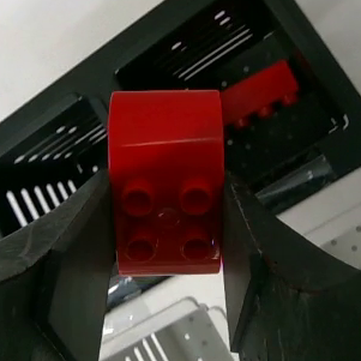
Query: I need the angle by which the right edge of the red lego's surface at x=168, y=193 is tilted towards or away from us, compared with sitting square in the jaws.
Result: 1° away from us
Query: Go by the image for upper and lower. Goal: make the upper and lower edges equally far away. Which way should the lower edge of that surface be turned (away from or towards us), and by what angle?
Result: turn it 24° towards us
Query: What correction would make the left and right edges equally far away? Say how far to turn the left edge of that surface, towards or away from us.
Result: turn it 1° towards us
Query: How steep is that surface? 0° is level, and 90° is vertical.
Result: 25°
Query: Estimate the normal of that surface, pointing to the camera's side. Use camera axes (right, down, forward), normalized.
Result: x=0.00, y=0.39, z=-0.92
